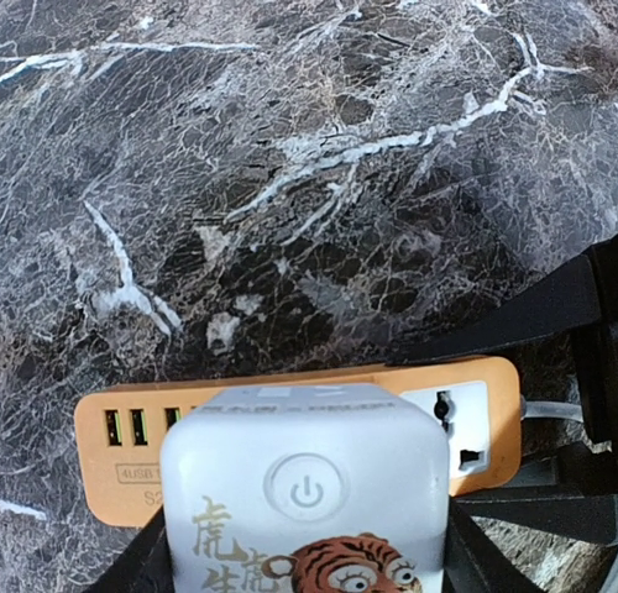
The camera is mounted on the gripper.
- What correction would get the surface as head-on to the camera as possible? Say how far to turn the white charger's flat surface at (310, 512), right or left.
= Turn it 3° left.
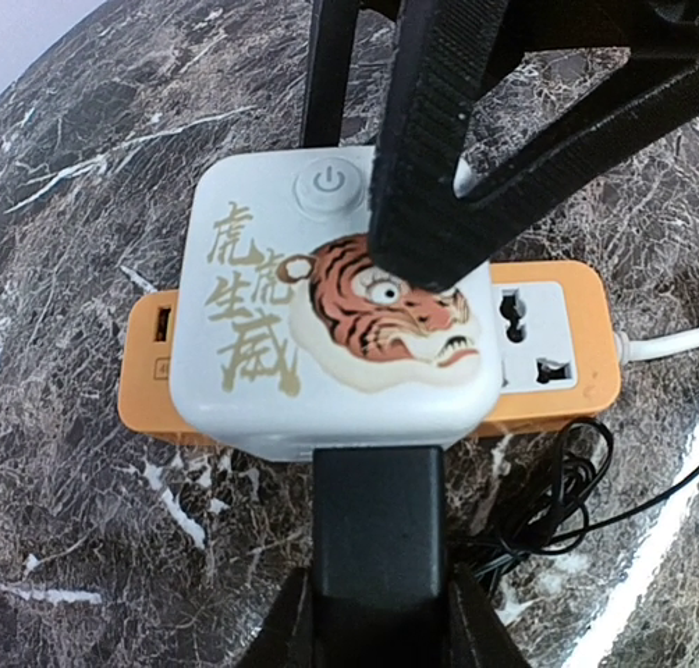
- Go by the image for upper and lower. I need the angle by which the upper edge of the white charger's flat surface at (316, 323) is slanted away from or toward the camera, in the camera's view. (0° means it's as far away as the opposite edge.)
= 21° away.
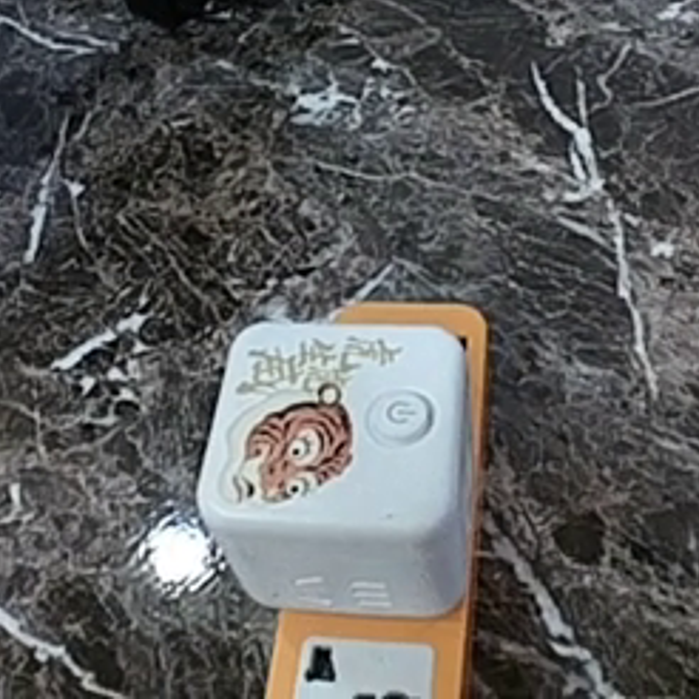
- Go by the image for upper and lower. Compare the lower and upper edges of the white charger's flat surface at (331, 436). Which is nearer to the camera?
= Lower.
